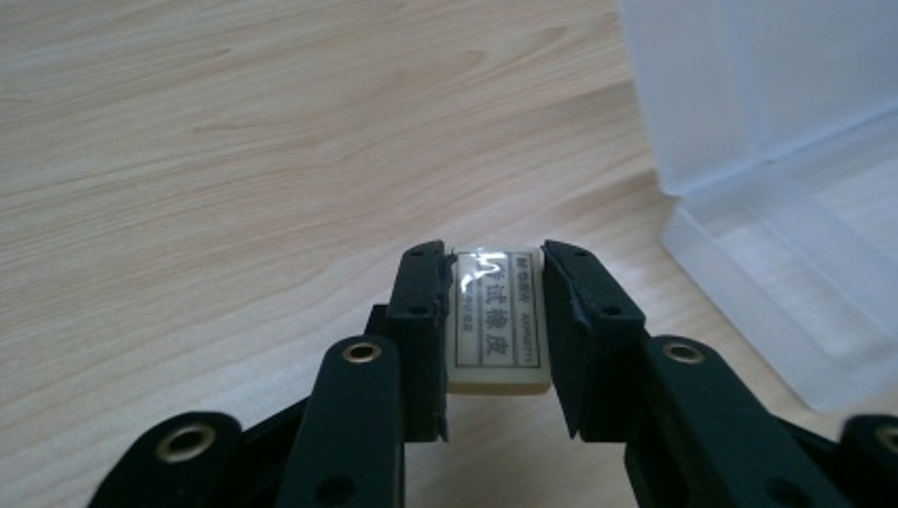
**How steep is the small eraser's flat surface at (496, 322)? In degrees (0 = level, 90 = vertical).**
4°

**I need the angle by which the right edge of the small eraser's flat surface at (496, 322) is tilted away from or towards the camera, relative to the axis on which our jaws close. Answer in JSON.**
{"direction": "towards", "degrees": 1}

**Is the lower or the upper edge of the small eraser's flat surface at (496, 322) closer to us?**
the lower edge

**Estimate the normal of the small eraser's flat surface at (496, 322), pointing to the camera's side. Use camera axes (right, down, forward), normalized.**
x=-0.02, y=-0.61, z=-0.79

